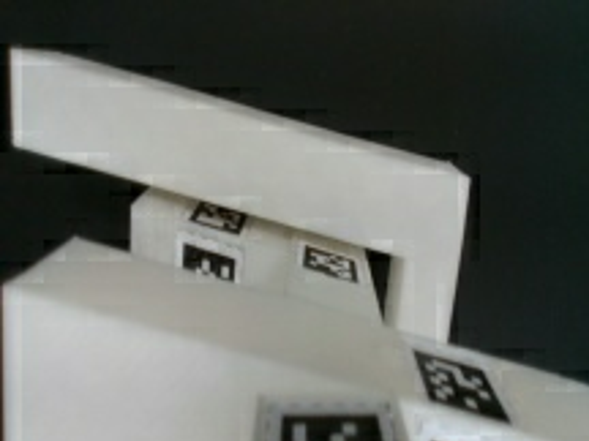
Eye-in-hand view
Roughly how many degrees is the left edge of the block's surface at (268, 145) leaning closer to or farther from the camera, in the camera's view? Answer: 8° farther from the camera.
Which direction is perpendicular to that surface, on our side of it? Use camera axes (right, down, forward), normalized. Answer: x=-0.07, y=0.16, z=-0.98
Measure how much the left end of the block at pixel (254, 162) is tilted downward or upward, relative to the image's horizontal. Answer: 17° upward.
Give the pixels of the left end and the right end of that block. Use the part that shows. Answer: (9, 89) and (464, 225)
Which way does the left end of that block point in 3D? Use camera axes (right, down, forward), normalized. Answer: x=-0.99, y=-0.16, z=0.05
